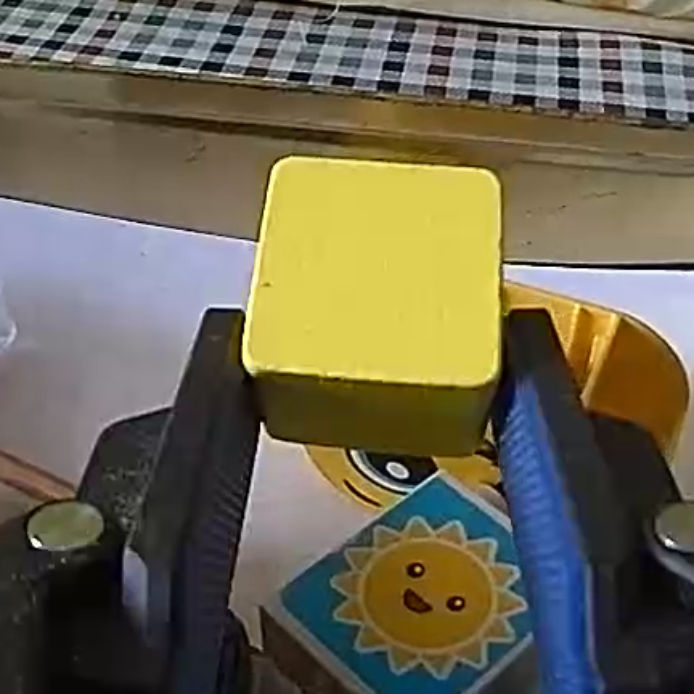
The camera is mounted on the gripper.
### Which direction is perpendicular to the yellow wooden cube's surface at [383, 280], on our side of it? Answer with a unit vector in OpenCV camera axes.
(-0.03, -0.38, -0.92)

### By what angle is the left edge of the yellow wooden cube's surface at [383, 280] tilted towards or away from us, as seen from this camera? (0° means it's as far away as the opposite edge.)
0 degrees

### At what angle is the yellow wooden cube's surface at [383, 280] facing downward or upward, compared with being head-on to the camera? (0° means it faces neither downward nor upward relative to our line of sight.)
26 degrees up

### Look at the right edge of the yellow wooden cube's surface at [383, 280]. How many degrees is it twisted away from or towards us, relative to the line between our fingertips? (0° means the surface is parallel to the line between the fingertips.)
1 degree towards

